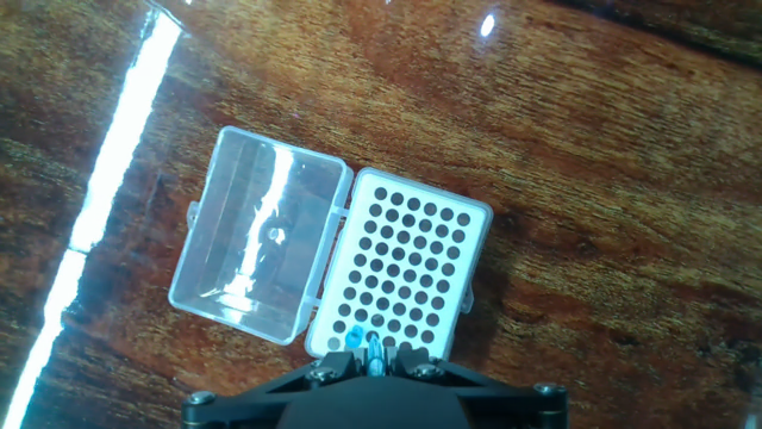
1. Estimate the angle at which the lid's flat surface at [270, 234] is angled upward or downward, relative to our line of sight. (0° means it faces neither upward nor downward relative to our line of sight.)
2 deg downward
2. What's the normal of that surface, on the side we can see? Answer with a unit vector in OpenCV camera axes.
(-0.01, -0.01, -1.00)
